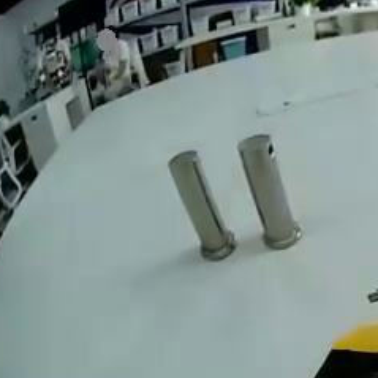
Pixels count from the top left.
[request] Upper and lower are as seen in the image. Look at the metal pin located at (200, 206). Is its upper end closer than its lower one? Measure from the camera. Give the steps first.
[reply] Ends: upper (180, 152); lower (224, 257)
Axis, lower to upper (right, down, forward): (-0.36, -0.84, -0.39)
Result: yes
